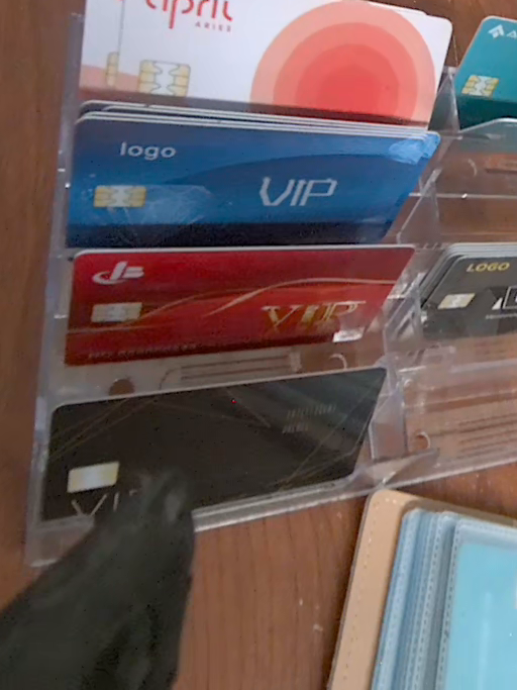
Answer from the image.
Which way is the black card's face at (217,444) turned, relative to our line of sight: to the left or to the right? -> Right
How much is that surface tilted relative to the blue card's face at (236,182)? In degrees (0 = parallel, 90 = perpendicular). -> 17°
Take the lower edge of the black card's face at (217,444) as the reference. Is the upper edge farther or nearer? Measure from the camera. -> Nearer
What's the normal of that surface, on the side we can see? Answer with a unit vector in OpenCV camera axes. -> [0.17, 0.71, -0.68]
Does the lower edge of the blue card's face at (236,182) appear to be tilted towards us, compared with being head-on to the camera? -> No
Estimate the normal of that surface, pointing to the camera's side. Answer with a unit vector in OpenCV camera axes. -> [0.13, 0.89, -0.44]
